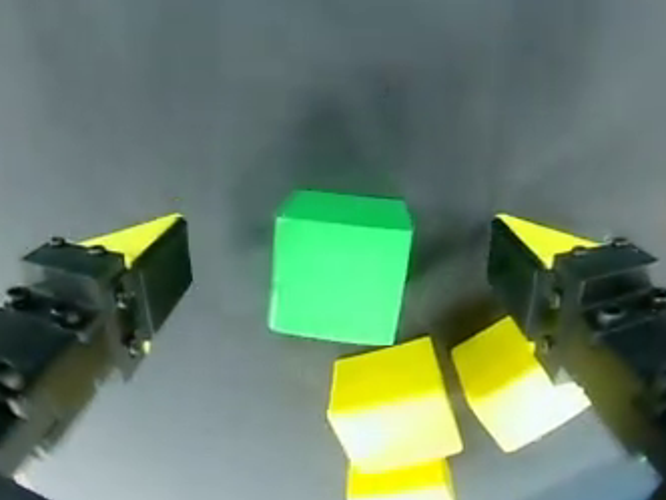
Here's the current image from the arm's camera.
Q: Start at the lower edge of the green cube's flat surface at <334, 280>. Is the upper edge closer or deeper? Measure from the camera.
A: Closer.
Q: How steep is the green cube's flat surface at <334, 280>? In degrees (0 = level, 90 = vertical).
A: 1 deg.
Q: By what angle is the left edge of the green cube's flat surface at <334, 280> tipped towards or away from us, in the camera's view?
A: Away by 6 deg.
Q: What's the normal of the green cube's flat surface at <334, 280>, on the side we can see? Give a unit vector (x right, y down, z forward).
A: [-0.10, 0.33, -0.94]
